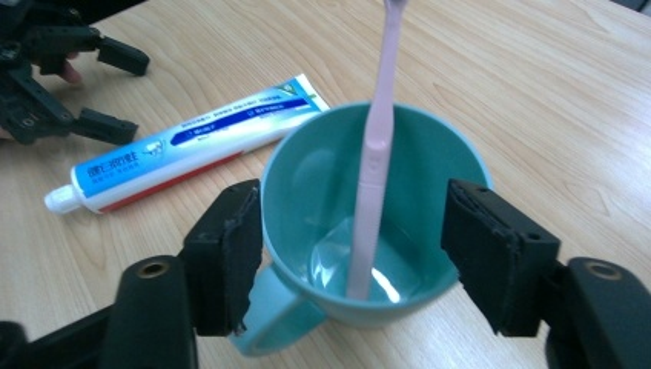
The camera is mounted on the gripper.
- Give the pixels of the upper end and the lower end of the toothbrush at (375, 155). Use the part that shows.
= (396, 0) and (356, 298)
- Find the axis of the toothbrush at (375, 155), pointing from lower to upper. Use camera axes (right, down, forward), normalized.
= x=0.08, y=-0.95, z=-0.31
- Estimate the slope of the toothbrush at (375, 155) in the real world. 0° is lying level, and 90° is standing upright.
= 48 degrees
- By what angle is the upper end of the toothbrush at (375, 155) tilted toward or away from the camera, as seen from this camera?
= 15 degrees toward the camera
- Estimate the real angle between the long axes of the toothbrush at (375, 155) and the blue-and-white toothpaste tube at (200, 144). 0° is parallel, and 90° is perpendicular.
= 66 degrees
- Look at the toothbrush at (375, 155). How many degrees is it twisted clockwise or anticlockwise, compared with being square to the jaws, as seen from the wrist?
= 4 degrees clockwise
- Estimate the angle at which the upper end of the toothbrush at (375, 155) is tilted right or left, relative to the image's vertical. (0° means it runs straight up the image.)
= 8 degrees right
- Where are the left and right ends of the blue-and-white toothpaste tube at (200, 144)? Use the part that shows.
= (48, 209) and (322, 92)
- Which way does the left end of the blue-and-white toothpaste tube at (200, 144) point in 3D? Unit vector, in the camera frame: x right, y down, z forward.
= x=-0.85, y=0.44, z=-0.28
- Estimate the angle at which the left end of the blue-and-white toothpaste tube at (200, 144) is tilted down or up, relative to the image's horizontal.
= 23 degrees down
